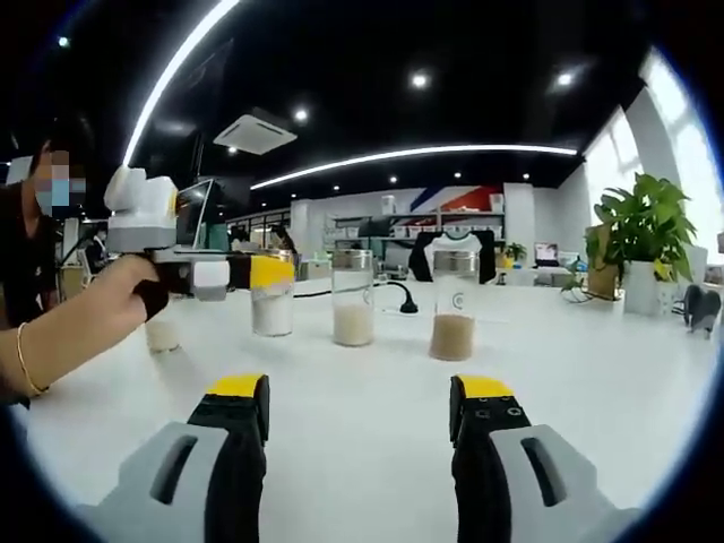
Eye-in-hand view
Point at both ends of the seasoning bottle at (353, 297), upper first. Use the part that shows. (352, 250) and (354, 345)
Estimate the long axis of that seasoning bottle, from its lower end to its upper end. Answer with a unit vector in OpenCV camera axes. [-0.01, -1.00, -0.08]
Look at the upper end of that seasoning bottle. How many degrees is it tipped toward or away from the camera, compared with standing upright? Toward the camera by 1 degree.
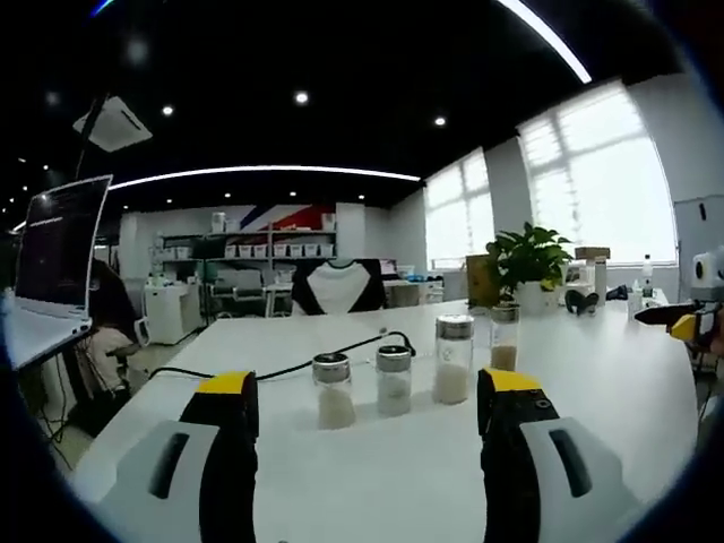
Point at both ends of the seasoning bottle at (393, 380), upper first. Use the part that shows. (392, 345) and (394, 415)
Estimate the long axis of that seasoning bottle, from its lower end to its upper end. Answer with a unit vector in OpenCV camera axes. [-0.05, -1.00, 0.05]
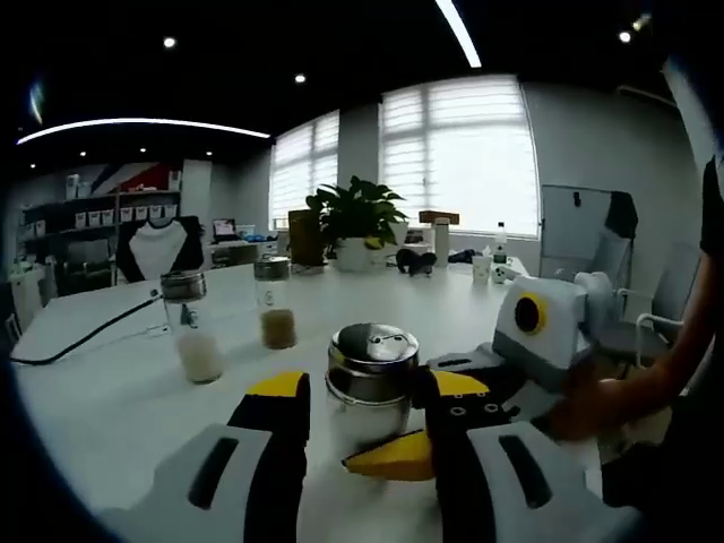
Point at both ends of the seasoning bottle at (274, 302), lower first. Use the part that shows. (279, 349) and (271, 255)
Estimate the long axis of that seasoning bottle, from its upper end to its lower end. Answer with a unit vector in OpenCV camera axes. [-0.02, 0.98, 0.19]
